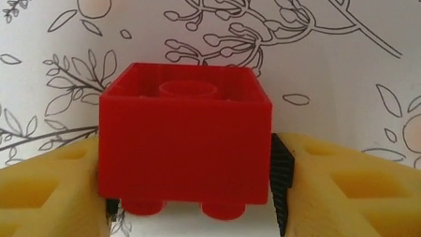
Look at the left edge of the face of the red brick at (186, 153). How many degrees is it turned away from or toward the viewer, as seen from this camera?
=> Away by 4 degrees.
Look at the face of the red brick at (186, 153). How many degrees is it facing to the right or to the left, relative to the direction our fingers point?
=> Left by 3 degrees.
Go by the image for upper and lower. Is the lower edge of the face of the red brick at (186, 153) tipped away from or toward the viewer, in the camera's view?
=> Away.
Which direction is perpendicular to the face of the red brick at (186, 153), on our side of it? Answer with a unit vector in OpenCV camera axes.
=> (-0.01, 0.33, -0.94)
